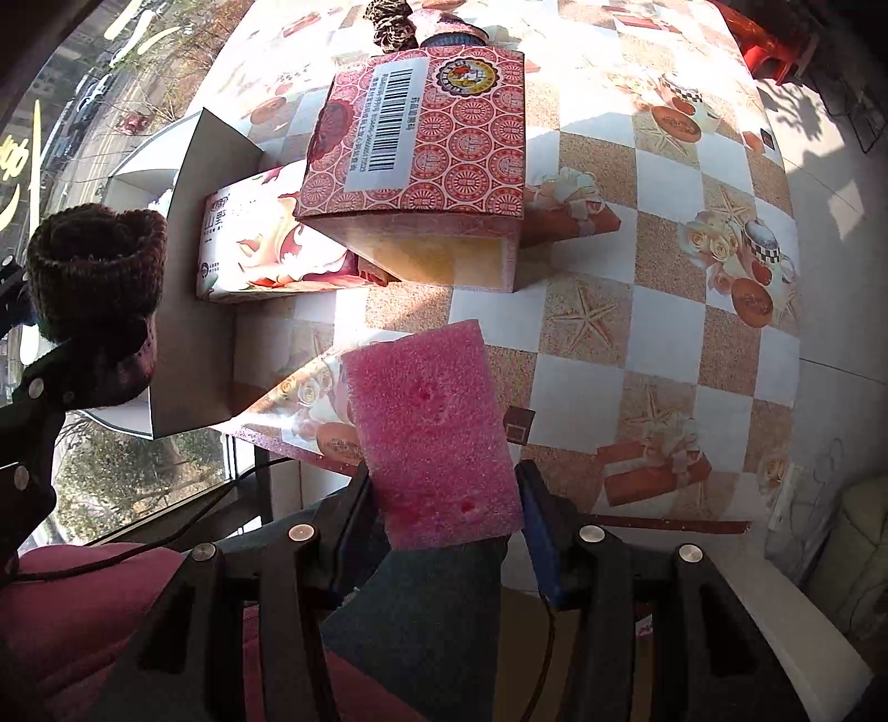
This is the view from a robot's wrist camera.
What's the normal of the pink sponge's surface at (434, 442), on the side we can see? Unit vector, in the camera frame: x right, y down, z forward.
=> [-0.09, -0.10, -0.99]
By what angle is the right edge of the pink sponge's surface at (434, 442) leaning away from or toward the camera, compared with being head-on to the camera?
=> 7° toward
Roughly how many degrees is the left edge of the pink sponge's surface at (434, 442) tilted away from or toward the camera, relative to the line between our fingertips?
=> 5° away
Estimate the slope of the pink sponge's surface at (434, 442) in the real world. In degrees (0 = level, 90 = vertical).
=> 8°
